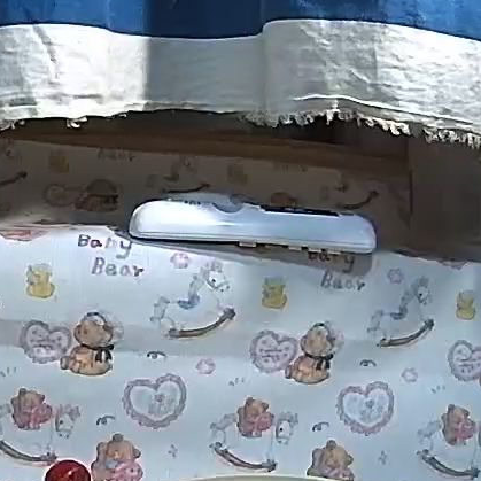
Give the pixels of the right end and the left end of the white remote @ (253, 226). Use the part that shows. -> (377, 240) and (128, 216)
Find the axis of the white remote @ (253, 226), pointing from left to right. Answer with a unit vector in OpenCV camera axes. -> (0.99, 0.08, 0.07)
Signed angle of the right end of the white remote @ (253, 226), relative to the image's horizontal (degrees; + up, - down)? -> -6
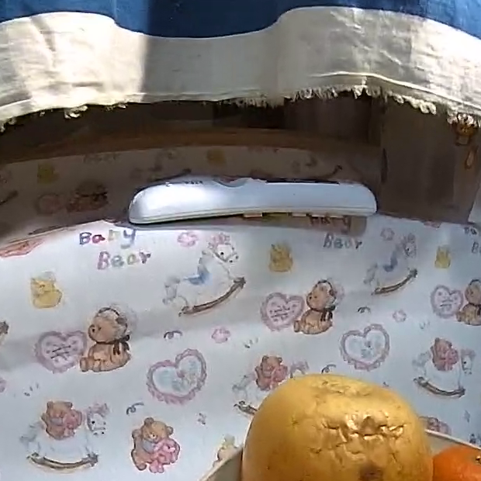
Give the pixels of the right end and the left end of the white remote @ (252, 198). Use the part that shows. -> (377, 203) and (127, 207)
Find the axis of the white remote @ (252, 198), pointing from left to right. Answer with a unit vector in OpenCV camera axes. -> (0.98, -0.02, 0.20)
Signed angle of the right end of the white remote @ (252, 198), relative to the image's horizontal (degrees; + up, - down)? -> 1
